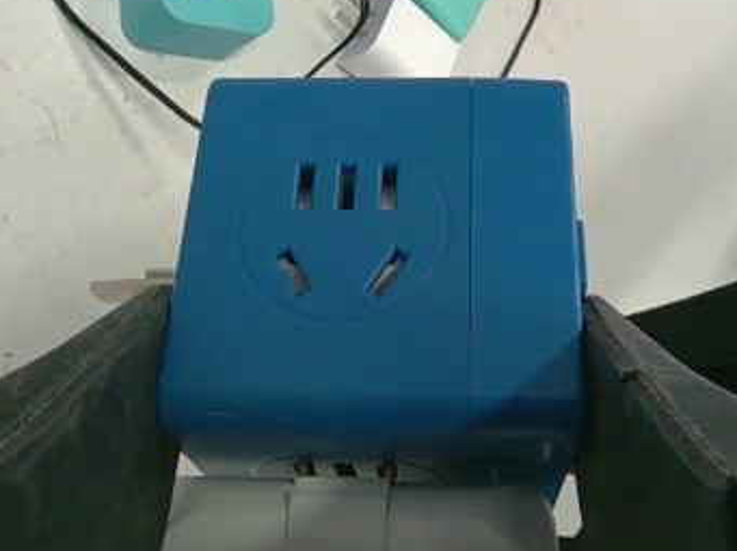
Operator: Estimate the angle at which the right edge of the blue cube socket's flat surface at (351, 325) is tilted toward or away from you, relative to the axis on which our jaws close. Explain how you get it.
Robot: Normal (right, down, forward): [-0.07, -0.43, -0.90]
Line between the fingertips: [1.00, 0.01, -0.05]
Result: toward by 2 degrees
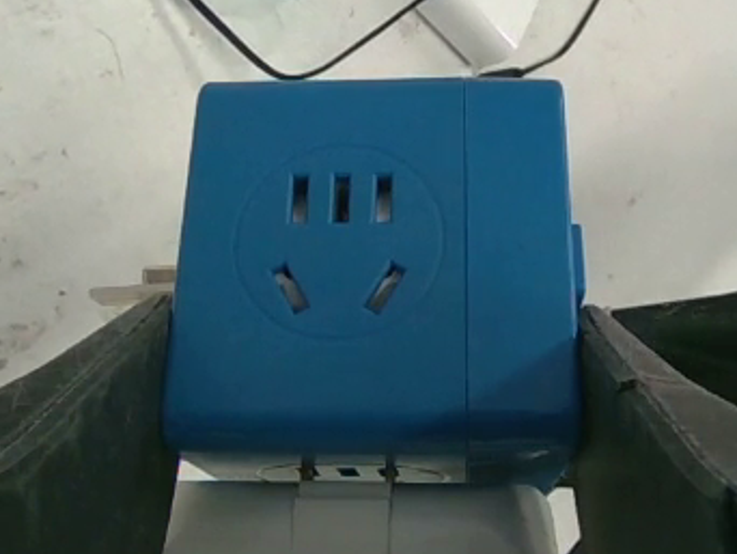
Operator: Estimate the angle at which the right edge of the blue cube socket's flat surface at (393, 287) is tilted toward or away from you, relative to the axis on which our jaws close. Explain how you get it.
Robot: Normal (right, down, forward): [-0.09, -0.34, -0.94]
Line between the fingertips: [1.00, 0.01, -0.05]
Result: toward by 2 degrees
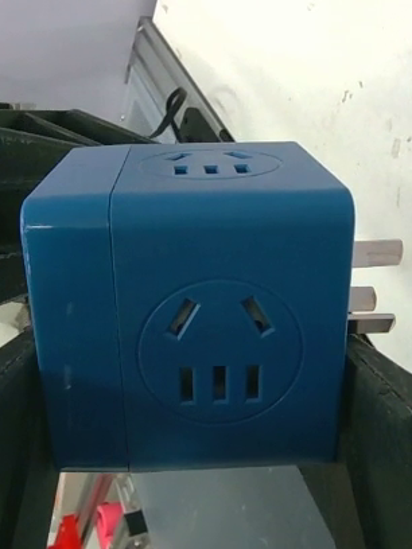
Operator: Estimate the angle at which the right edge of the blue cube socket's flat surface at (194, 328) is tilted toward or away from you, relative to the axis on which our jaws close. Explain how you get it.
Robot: Normal (right, down, forward): [0.04, 0.35, -0.94]
Line between the fingertips: [1.00, 0.00, 0.01]
Result: away by 2 degrees
